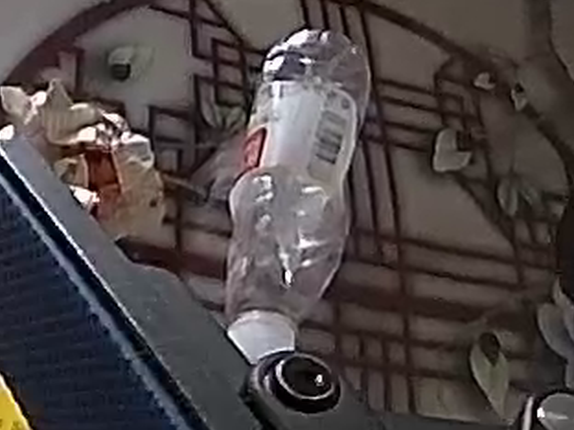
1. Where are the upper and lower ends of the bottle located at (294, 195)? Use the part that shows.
(317, 29) and (258, 360)
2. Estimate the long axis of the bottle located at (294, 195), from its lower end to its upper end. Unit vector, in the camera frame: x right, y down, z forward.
(0.13, -0.87, 0.48)
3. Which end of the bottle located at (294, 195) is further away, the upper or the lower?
Upper.
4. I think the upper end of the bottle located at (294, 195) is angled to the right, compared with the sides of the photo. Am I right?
Yes.
